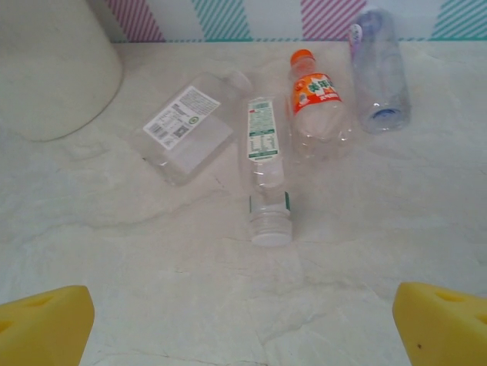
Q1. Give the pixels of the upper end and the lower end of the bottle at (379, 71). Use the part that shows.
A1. (369, 7) and (388, 130)

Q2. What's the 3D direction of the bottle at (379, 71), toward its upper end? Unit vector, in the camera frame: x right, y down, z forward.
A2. (0.07, -0.91, 0.41)

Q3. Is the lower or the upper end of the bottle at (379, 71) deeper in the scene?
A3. the upper end

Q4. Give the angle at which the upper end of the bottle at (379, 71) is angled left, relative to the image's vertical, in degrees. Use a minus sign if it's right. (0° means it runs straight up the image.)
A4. 9

